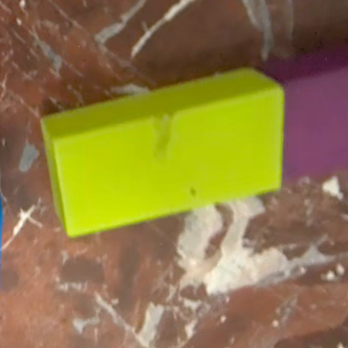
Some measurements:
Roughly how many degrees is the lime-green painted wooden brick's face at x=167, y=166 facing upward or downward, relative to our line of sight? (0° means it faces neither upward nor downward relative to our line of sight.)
29° downward
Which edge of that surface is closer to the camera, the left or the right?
the left edge
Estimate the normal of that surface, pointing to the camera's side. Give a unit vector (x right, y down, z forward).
x=0.41, y=0.45, z=-0.79
